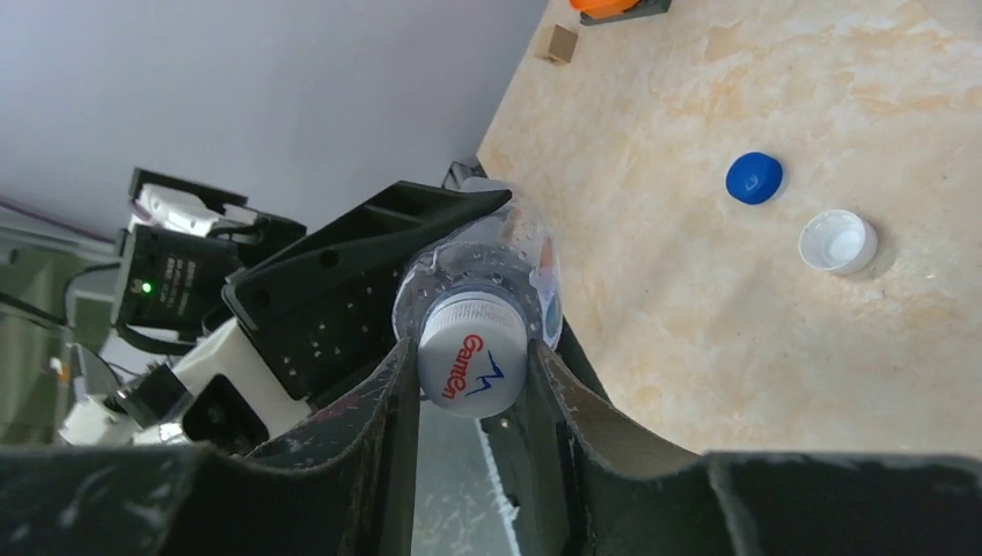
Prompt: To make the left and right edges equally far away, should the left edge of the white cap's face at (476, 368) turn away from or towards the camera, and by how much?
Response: 0 degrees.

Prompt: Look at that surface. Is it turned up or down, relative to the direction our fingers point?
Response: Up.

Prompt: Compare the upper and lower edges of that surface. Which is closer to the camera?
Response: The upper edge.

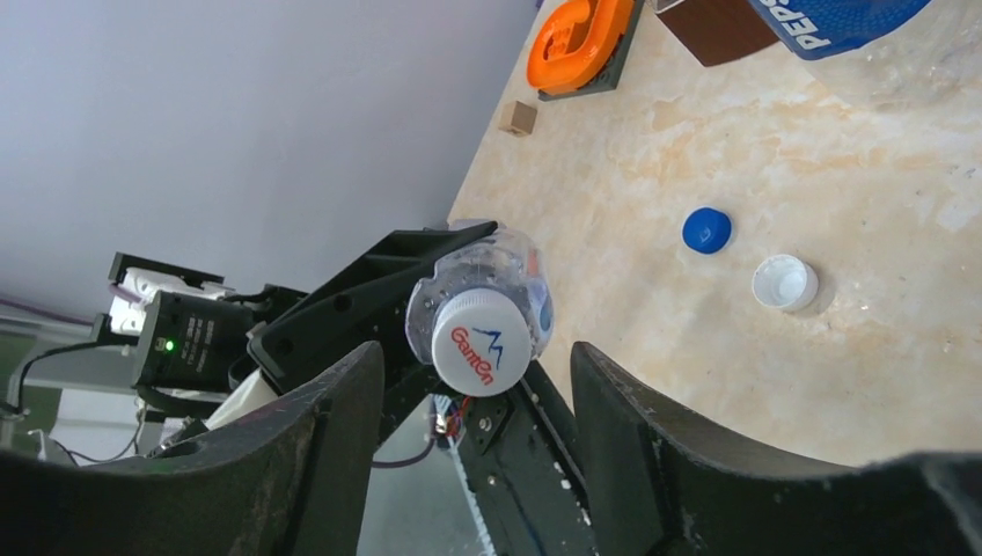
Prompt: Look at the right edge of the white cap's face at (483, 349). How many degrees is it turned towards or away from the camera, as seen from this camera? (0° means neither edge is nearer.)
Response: Towards the camera by 1 degree.

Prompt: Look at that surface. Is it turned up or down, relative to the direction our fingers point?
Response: Up.

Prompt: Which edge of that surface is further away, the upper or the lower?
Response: The lower edge.

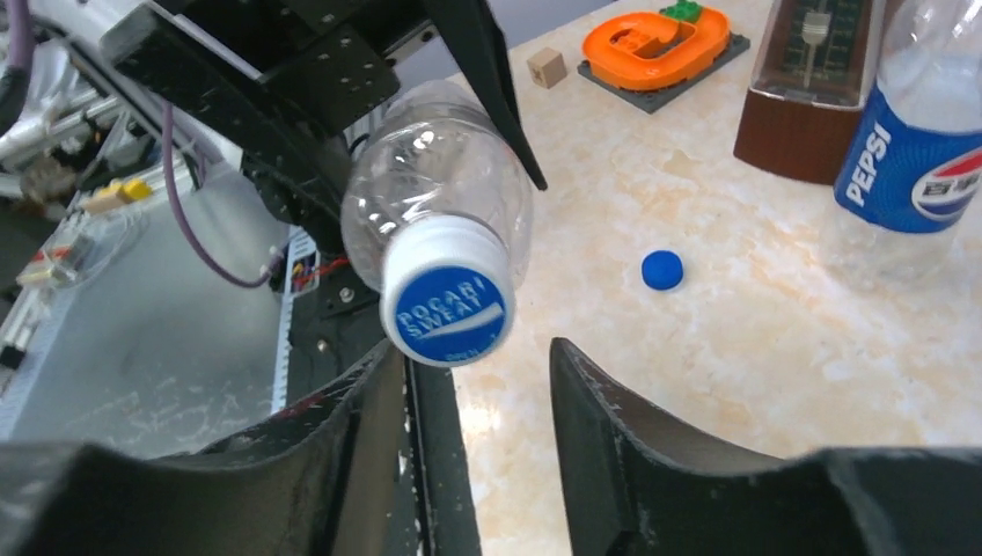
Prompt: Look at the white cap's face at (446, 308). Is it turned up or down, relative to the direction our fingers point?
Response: Up.

